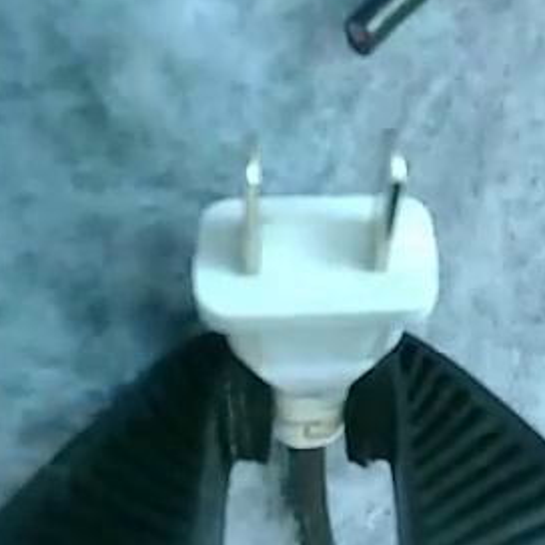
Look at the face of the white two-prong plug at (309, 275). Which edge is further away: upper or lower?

Upper.

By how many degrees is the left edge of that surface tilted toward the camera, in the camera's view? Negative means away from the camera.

-2

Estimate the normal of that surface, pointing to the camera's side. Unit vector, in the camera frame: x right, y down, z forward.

[-0.07, -0.34, -0.94]

